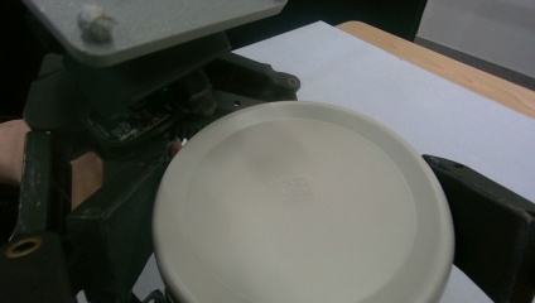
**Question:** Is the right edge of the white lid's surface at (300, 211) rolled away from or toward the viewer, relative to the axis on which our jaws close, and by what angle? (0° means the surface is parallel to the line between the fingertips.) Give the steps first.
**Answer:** Normal (right, down, forward): (0.01, -0.64, -0.77)
Line between the fingertips: (1.00, 0.01, 0.01)
Result: 0°

